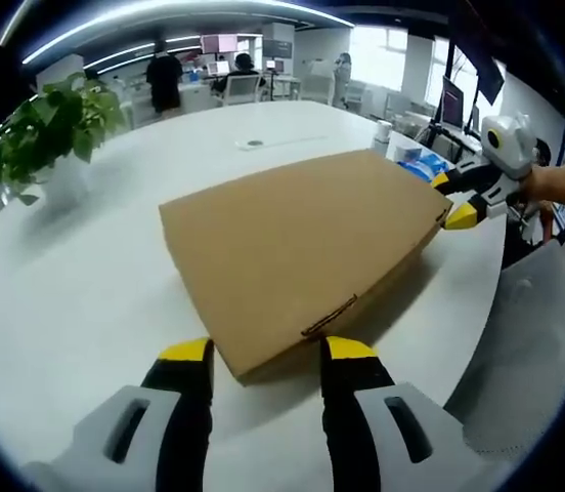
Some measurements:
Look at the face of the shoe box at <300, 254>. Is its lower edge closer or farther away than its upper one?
Closer

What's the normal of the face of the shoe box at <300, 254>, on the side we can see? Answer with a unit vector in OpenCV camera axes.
[0.05, -0.68, -0.73]

